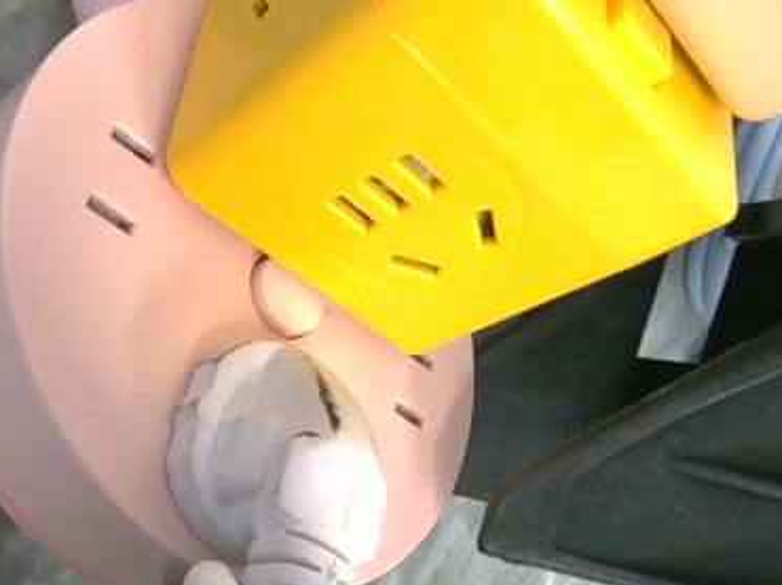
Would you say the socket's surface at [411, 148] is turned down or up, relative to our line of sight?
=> down
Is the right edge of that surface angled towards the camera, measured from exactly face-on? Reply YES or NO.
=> YES
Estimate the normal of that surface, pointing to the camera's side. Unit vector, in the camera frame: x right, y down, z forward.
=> x=-0.23, y=0.79, z=-0.57
